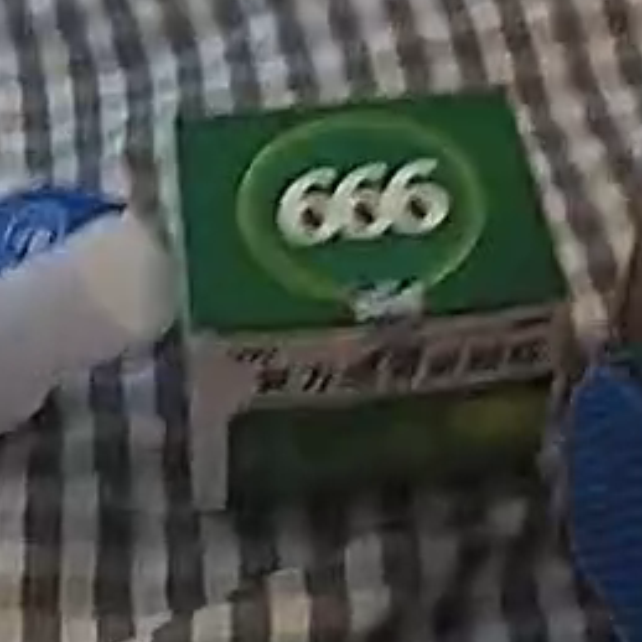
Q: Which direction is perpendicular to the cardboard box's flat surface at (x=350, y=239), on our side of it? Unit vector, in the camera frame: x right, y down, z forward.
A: (0.03, -0.62, -0.79)
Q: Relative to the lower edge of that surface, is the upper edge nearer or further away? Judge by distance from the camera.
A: further away
